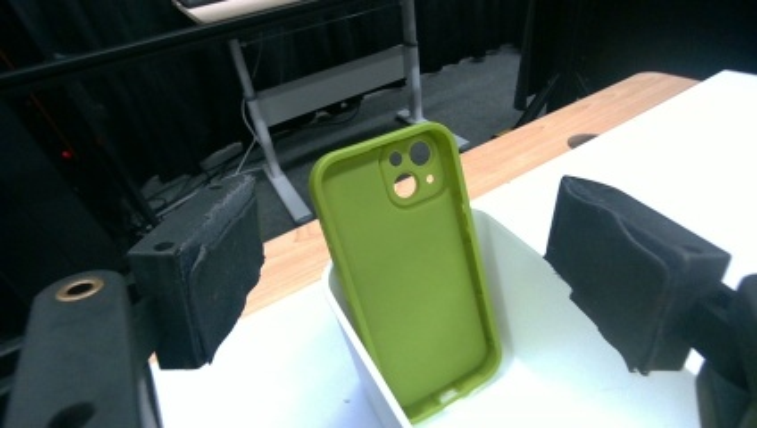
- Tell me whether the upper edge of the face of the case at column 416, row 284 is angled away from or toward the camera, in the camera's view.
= Toward.
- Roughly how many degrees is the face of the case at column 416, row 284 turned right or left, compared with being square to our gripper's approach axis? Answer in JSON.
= {"direction": "right", "degrees": 21}
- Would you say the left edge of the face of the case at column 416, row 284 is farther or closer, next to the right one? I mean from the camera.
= Closer.
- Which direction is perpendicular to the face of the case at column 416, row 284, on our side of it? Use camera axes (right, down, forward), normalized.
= [0.36, 0.16, -0.92]
